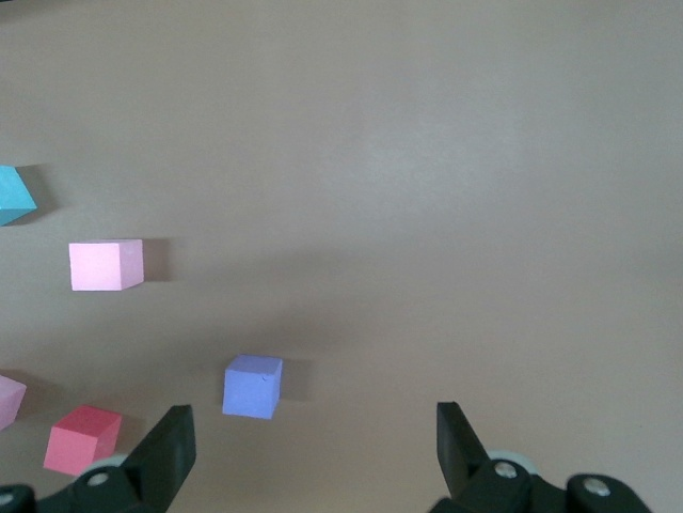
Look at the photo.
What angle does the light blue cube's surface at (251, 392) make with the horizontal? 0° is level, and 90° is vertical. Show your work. Normal (right, down, forward): x=-0.04, y=0.09, z=-1.00
Up: x=-0.02, y=0.11, z=-0.99
Result: 1 degree
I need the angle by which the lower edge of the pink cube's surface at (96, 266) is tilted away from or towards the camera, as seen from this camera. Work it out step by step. Normal (right, down, forward): x=-0.01, y=0.12, z=-0.99
Result: Away by 9 degrees
